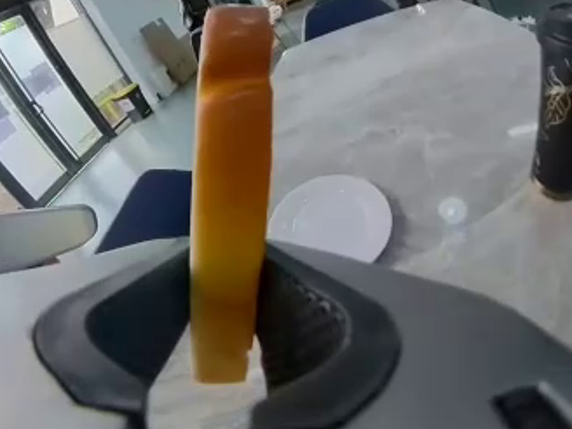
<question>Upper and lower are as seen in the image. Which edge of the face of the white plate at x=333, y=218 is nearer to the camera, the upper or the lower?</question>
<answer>The lower edge</answer>
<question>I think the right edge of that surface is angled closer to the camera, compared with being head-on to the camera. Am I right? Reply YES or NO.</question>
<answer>YES</answer>
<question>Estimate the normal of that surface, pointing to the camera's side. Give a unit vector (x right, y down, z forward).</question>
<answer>[-0.33, -0.58, -0.74]</answer>
